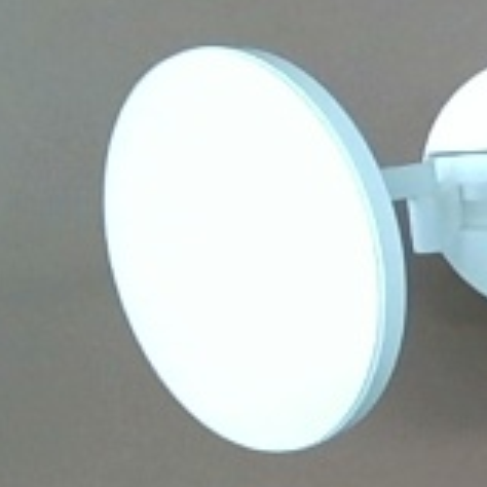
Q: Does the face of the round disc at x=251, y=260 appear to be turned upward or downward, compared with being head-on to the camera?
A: down
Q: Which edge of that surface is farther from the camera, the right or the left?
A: left
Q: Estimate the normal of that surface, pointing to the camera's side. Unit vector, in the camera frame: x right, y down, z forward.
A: x=-0.75, y=0.18, z=-0.63
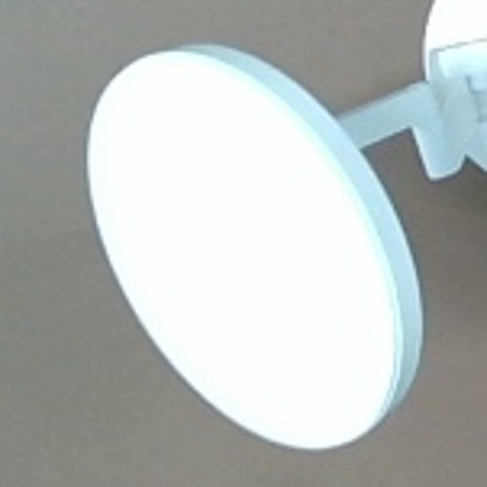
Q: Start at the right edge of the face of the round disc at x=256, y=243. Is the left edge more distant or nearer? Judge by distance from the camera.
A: more distant
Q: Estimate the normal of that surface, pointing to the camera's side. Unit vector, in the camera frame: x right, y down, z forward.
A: x=-0.71, y=0.42, z=-0.56
